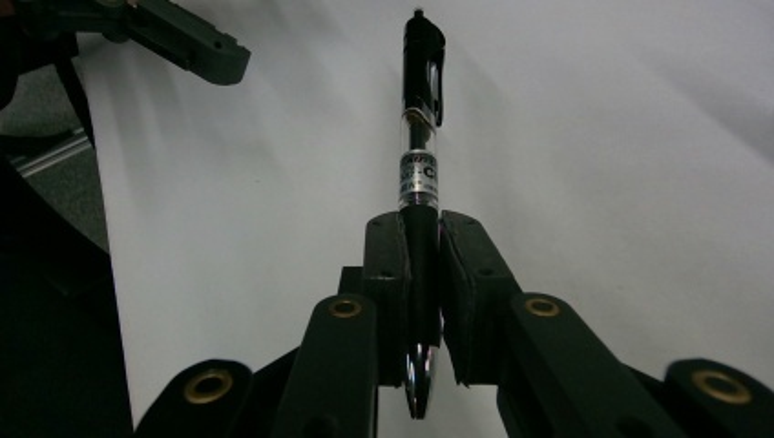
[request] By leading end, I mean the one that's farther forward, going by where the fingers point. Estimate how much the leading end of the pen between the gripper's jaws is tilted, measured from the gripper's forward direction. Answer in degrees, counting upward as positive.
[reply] 43
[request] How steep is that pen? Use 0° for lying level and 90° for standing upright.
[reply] 3°
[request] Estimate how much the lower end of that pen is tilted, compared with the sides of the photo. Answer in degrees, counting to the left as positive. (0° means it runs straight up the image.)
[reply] 0
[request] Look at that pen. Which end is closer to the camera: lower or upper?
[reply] lower
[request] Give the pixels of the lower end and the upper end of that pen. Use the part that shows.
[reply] (421, 417) and (422, 9)
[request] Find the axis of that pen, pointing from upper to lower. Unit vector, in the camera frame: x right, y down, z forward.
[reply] (-0.04, 0.88, -0.48)
